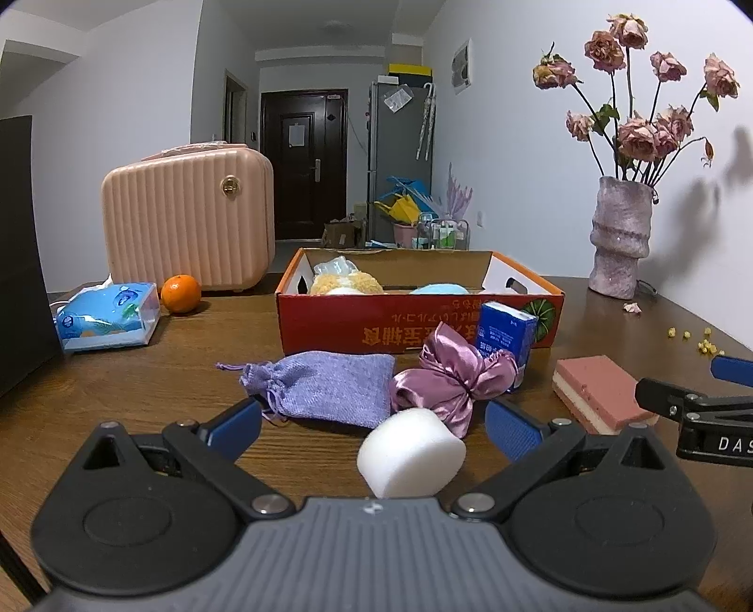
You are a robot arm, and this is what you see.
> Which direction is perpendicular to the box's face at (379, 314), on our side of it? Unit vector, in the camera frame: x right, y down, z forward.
x=0.09, y=0.40, z=-0.91
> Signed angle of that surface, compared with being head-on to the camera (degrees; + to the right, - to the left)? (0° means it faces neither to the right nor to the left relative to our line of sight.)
6
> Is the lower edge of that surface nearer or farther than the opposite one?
Farther.
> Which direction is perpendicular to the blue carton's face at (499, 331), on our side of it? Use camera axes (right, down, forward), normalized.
x=-0.82, y=0.14, z=-0.56
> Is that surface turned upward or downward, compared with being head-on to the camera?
Downward.
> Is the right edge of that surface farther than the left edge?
Nope.
